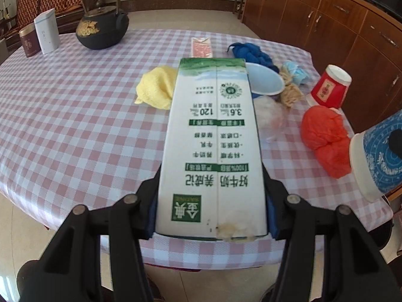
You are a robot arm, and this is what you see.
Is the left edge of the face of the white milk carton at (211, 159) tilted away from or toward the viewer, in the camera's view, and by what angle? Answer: 0°.
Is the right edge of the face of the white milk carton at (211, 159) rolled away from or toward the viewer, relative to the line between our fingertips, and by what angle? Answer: 1° toward the viewer.
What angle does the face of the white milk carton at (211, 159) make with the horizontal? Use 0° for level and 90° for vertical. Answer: 10°.
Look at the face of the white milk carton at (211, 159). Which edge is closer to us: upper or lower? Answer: The lower edge.
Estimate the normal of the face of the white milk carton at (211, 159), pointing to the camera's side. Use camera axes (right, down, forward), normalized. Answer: x=-0.05, y=-0.42, z=-0.91
